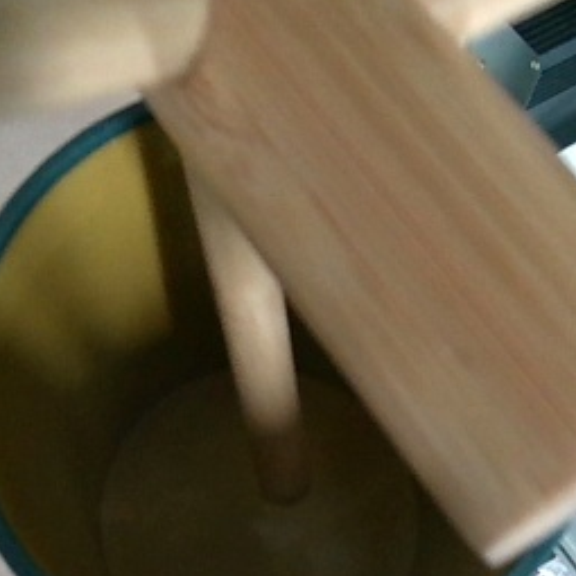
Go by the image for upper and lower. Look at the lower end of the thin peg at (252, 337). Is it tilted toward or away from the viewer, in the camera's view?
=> away
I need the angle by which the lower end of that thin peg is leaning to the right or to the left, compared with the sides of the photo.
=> 14° right
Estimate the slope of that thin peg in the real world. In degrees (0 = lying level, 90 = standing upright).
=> 10°
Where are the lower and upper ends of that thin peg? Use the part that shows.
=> (293, 501) and (208, 164)
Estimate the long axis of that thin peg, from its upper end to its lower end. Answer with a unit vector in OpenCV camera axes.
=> [0.11, 0.61, 0.79]
